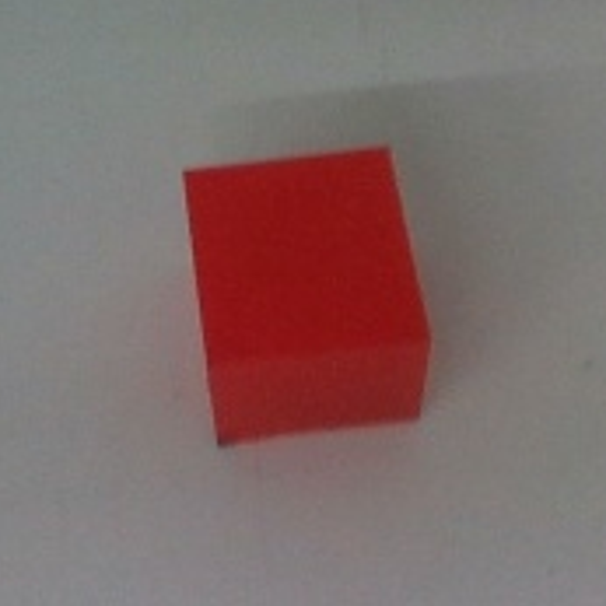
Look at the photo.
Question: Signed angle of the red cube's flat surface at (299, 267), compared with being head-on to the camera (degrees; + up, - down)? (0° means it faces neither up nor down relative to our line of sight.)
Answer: 24

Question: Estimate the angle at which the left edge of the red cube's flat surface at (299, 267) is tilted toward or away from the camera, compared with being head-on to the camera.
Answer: 1° toward.

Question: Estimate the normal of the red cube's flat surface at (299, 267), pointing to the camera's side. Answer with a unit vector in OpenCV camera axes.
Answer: x=0.01, y=-0.39, z=-0.92

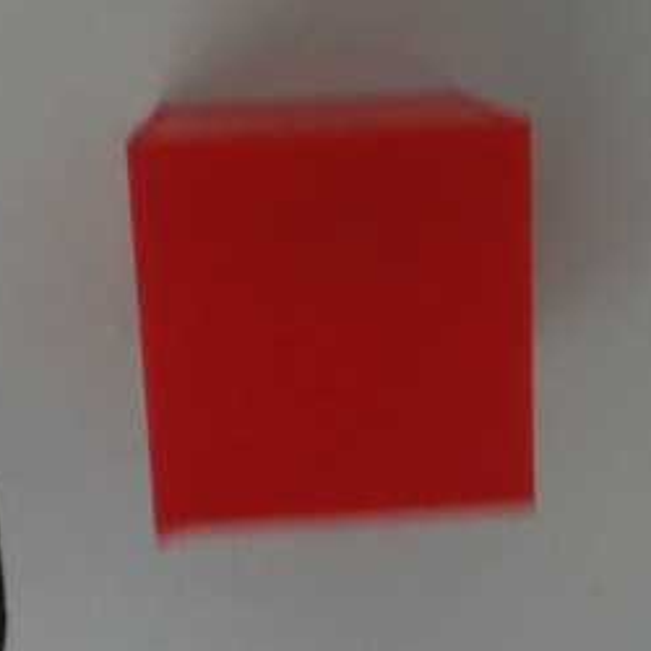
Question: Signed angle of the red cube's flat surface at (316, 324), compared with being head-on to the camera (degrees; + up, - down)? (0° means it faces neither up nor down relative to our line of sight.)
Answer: -13

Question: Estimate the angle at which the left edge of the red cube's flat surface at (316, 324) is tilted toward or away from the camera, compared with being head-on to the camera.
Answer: 3° toward.

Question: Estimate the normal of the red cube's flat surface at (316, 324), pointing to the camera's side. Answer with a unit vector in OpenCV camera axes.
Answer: x=0.06, y=0.23, z=-0.97

